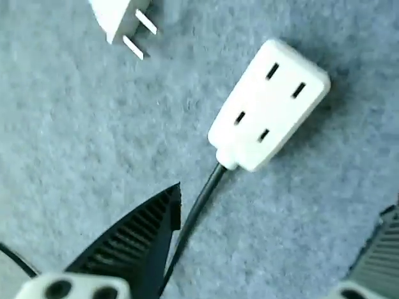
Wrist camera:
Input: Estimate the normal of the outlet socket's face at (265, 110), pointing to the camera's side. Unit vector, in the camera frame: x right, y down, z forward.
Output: x=-0.41, y=0.31, z=-0.86
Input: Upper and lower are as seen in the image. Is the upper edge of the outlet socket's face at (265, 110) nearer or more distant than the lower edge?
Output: nearer
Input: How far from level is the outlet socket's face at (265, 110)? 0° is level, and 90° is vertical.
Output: 4°
